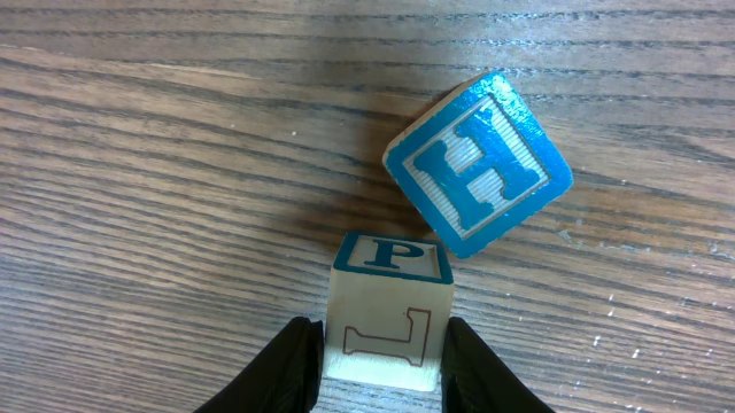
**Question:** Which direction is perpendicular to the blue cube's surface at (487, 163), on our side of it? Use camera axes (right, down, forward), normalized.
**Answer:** [-0.09, 0.23, -0.97]

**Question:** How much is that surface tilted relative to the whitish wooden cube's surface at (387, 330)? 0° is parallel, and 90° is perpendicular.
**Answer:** 5°.

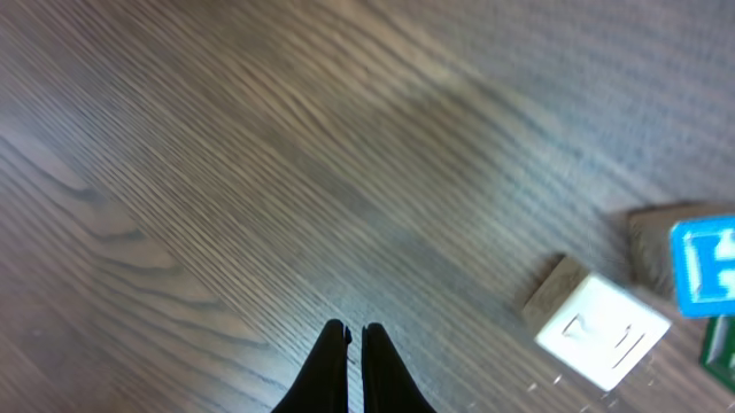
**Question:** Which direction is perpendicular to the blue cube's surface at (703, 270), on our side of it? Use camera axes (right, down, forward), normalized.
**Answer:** [-0.22, 0.08, -0.97]

